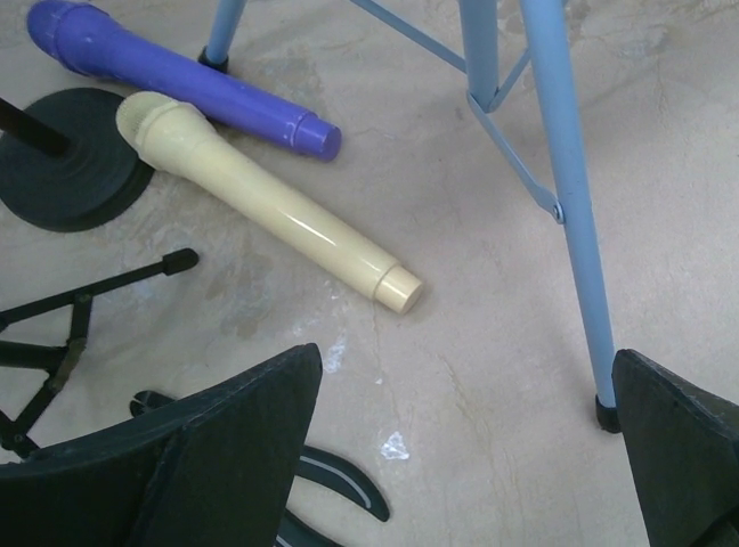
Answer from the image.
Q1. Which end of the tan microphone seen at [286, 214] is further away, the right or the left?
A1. left

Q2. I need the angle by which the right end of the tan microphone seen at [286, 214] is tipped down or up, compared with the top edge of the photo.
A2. down by 34 degrees

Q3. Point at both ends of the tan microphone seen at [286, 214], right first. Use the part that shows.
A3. [415, 302] and [123, 102]

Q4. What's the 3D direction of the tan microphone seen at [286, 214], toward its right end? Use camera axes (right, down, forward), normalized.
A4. [0.78, 0.55, -0.31]

